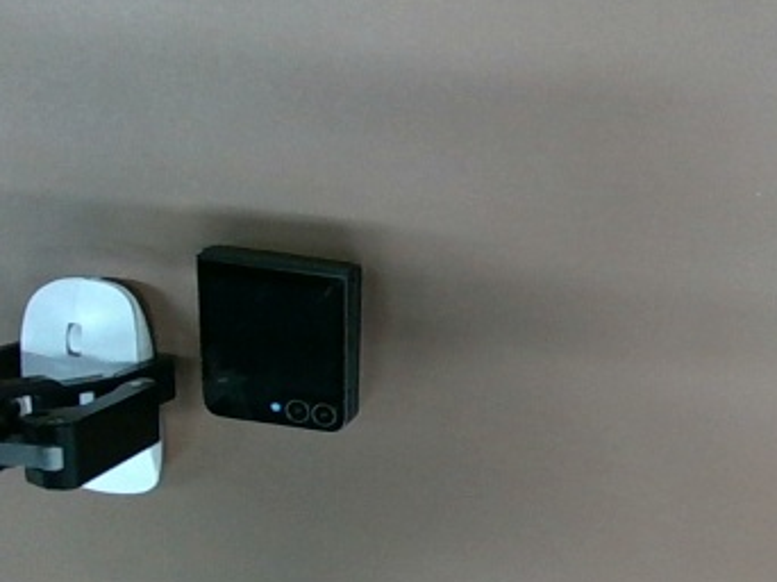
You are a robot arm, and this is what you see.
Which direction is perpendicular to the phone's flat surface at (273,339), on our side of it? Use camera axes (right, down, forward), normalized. x=-0.37, y=0.27, z=-0.89
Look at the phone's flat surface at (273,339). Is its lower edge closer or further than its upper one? further
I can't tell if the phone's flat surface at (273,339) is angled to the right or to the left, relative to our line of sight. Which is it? left
